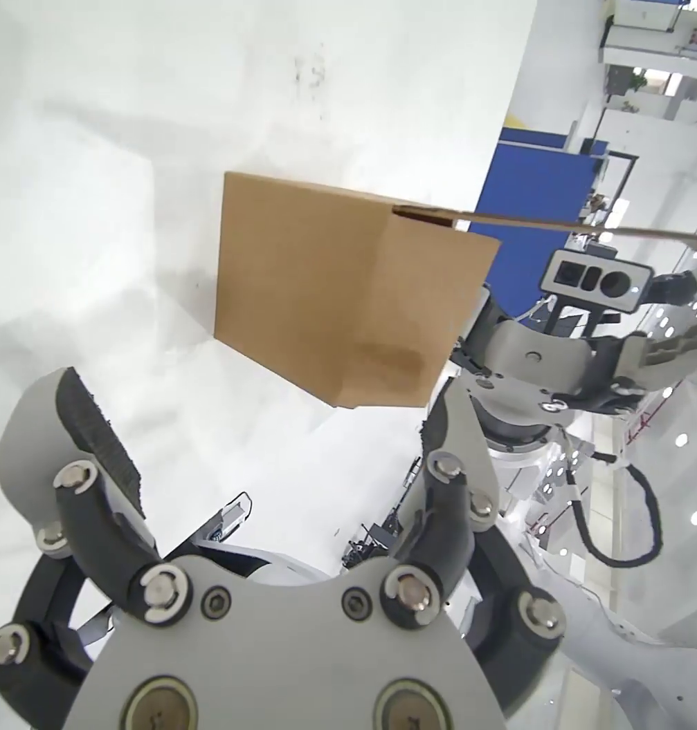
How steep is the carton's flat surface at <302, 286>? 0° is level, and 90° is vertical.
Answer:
89°
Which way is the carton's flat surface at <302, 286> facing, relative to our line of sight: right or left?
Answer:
left
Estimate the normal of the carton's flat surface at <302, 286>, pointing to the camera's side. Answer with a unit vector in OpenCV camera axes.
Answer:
(-0.47, 0.26, -0.85)
